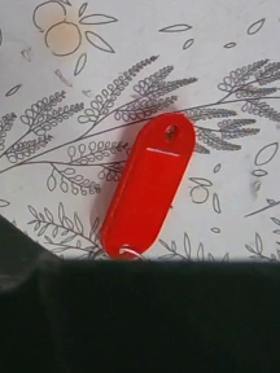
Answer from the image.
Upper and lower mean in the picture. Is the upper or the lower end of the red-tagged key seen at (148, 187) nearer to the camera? The upper end.
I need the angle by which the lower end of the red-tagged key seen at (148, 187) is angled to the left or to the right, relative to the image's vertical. 22° to the left.
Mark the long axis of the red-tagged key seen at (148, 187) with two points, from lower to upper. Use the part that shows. (117, 260) and (178, 113)
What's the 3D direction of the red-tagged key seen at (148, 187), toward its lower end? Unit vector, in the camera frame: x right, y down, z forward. x=-0.37, y=0.91, z=0.18
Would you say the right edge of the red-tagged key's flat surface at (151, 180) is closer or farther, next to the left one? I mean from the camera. Farther.
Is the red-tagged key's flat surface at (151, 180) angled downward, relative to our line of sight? Yes.
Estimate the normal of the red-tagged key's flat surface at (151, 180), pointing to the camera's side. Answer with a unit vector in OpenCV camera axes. x=0.55, y=0.37, z=-0.75
